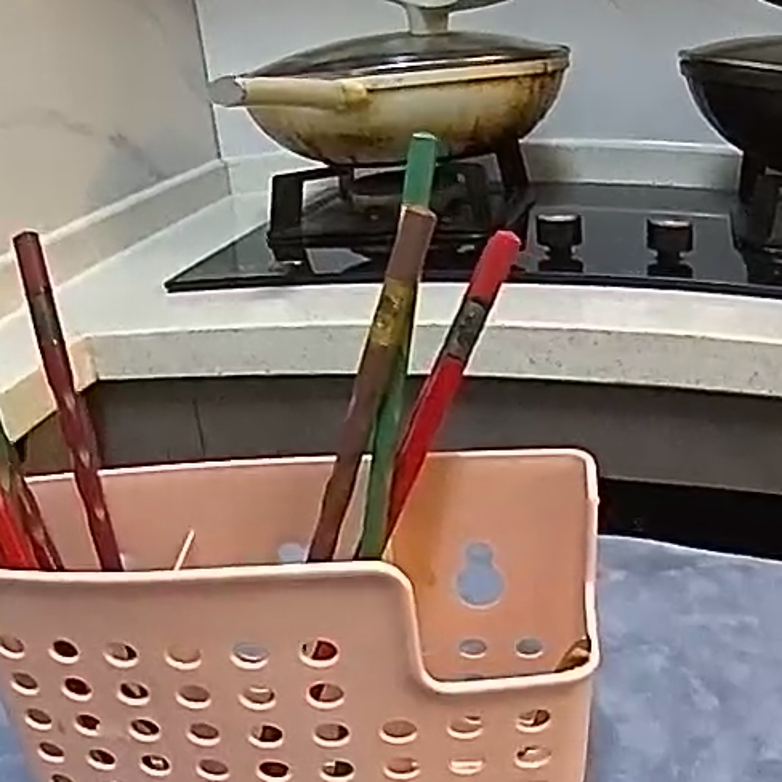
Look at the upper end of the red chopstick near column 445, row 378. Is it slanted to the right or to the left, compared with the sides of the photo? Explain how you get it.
Ends: upper column 508, row 229; lower column 381, row 529
Result: right
